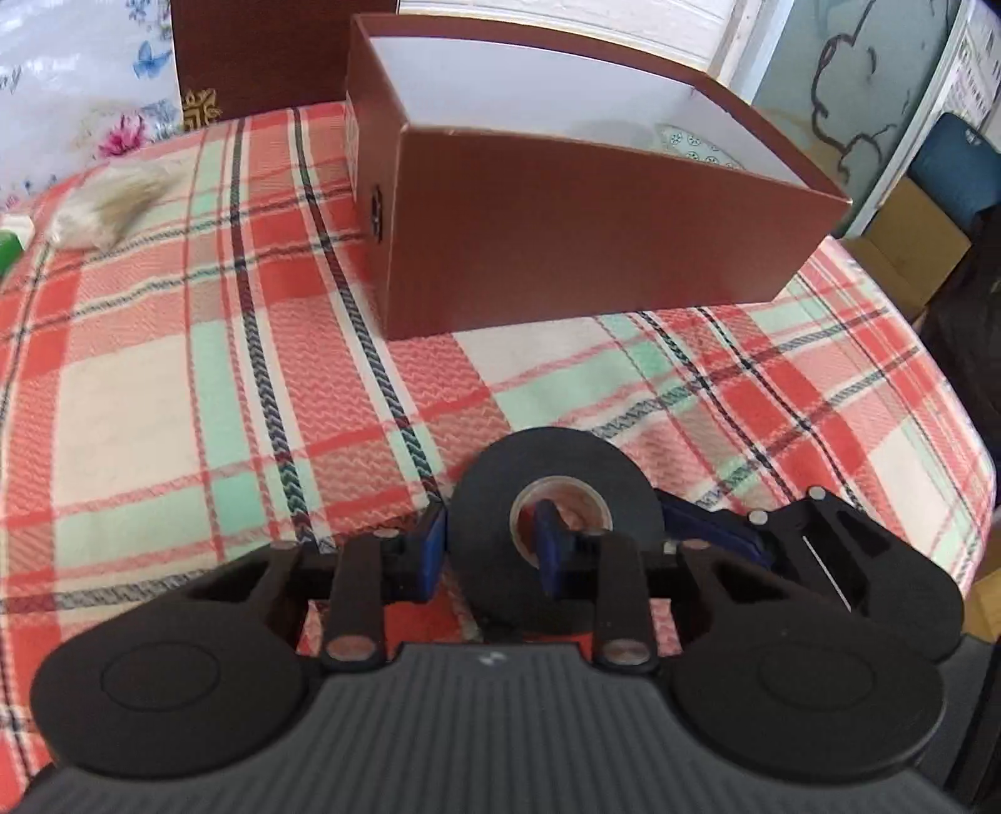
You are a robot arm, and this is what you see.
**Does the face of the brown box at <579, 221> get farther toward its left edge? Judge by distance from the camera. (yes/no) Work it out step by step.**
Normal (right, down, forward): [0.31, 0.86, -0.40]
Result: No

